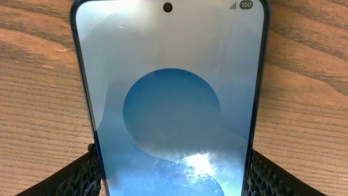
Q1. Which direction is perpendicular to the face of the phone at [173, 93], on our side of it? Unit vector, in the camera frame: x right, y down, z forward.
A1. [-0.03, 0.33, -0.95]

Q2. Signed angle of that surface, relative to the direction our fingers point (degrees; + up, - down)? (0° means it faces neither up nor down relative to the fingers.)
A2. 7

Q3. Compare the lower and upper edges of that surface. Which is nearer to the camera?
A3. Upper.

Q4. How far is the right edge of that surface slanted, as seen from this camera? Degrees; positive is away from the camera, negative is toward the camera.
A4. -2

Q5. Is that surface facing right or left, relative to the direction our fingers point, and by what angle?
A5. 1 degree left.

